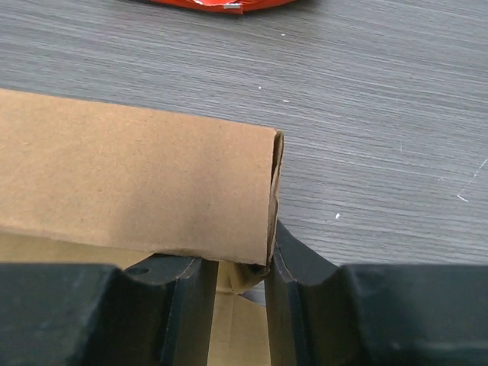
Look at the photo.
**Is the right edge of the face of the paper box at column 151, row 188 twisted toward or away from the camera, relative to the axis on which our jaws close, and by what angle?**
6 degrees away from the camera

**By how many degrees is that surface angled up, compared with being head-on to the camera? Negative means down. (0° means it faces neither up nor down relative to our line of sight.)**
18

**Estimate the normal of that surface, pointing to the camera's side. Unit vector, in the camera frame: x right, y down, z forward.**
[0.10, -0.32, -0.94]

